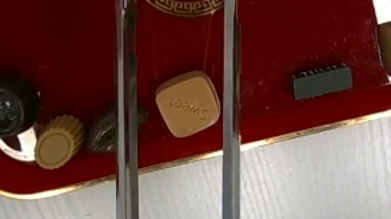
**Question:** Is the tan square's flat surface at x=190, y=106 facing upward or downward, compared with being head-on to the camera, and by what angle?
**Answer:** downward by 12 degrees

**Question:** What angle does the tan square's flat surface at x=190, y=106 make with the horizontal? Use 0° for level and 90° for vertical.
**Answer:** 1 degree

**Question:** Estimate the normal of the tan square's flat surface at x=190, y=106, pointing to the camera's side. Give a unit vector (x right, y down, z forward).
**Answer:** x=0.02, y=0.21, z=-0.98

